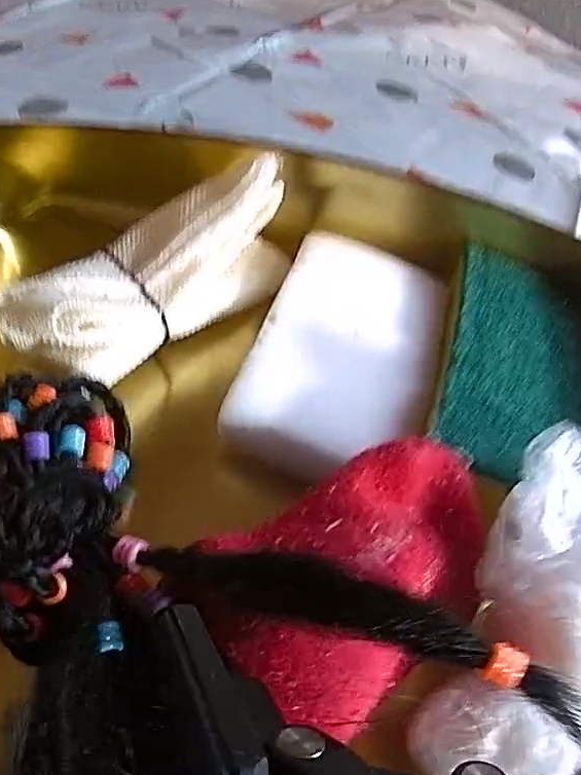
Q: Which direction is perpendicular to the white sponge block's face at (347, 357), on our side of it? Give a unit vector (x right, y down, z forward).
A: (0.17, -0.62, -0.77)
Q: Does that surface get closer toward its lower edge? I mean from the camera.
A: Yes
